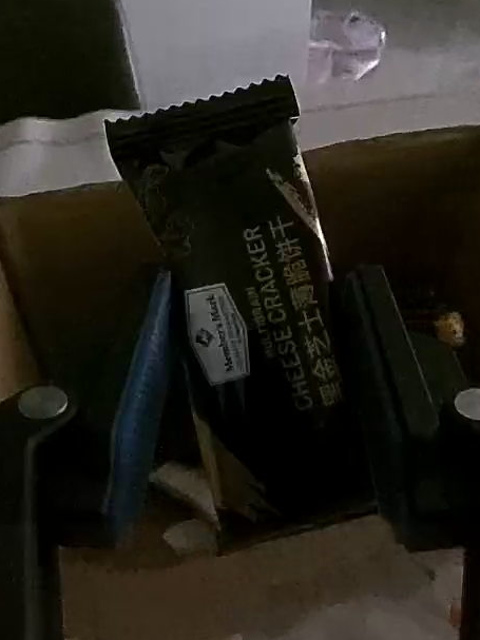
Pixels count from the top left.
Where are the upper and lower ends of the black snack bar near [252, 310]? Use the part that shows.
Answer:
[213, 91] and [295, 526]
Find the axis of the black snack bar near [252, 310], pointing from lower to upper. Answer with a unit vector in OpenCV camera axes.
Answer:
[-0.18, -0.98, 0.13]
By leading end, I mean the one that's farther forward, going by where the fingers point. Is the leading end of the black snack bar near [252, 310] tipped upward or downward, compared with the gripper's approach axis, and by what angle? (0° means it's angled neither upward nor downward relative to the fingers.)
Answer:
50° up
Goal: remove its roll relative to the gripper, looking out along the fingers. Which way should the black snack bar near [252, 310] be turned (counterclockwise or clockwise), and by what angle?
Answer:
turn it 14° CW
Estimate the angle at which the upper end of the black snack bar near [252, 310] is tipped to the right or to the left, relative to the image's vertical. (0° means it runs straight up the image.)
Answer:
11° left
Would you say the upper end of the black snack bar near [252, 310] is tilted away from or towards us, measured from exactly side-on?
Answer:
away
